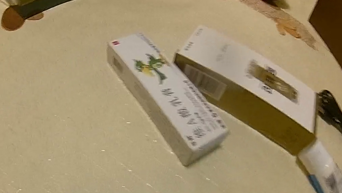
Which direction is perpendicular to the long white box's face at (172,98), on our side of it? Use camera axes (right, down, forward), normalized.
x=0.18, y=-0.61, z=-0.77
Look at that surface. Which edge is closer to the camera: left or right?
Left.
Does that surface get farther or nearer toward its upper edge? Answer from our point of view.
Farther.
